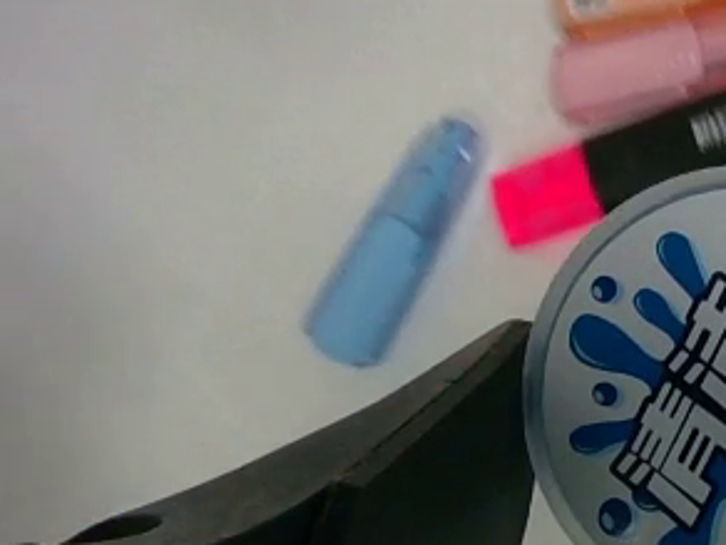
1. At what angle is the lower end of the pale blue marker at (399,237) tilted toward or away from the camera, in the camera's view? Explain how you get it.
Ends: lower (330,359); upper (466,121)
Axis, upper to lower (right, down, forward): x=-0.46, y=0.88, z=0.12
Result: away from the camera by 5°
